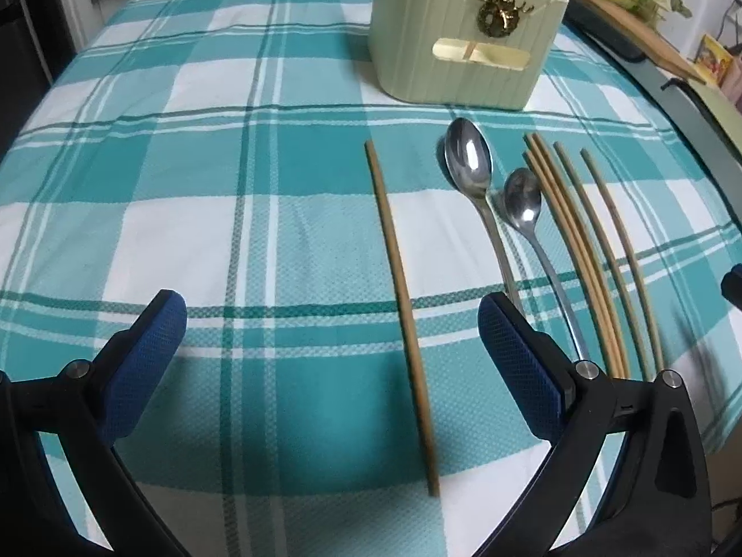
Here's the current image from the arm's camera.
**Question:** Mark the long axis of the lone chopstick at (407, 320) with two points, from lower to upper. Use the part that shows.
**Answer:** (435, 497) and (368, 140)

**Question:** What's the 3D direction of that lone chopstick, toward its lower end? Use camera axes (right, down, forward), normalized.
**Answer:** (0.15, 0.89, -0.43)

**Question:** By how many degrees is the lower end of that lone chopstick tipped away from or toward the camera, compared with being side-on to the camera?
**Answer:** Toward by 23°.

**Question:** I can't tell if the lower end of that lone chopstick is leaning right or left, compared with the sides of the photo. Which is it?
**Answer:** Right.

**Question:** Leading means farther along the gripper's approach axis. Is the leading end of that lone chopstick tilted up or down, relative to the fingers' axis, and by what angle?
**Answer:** Up by 35°.

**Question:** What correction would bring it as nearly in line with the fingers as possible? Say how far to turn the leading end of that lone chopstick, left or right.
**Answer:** Turn it right by 6°.

